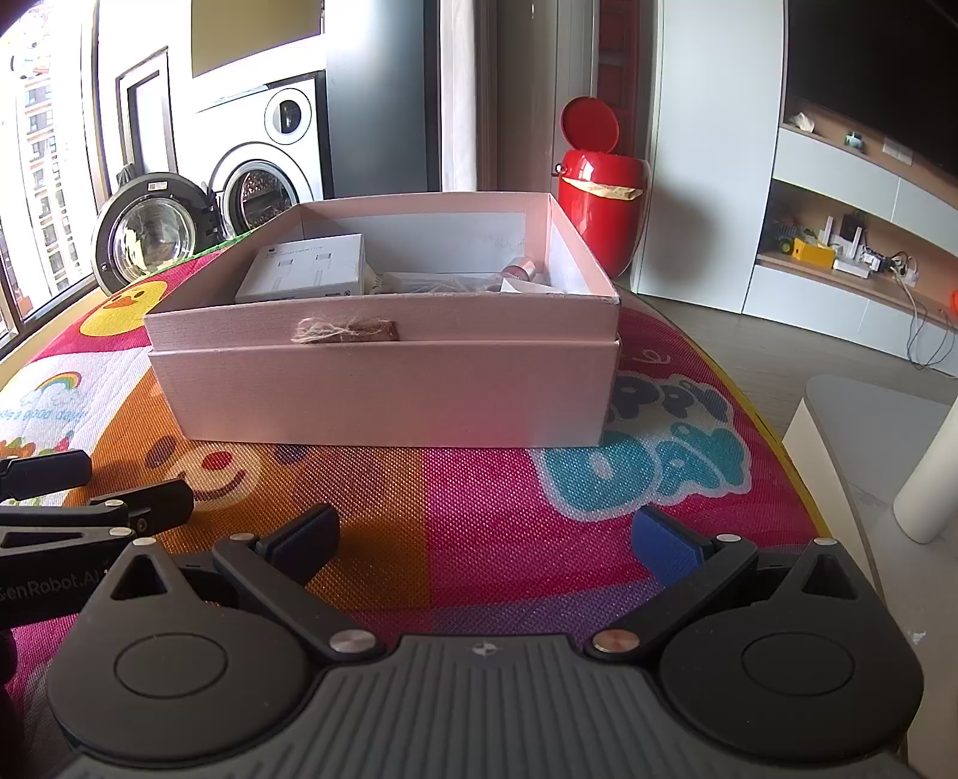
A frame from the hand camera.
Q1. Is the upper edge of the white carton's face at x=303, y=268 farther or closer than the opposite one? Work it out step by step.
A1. Normal (right, down, forward): x=0.02, y=-0.73, z=-0.68
Result: farther

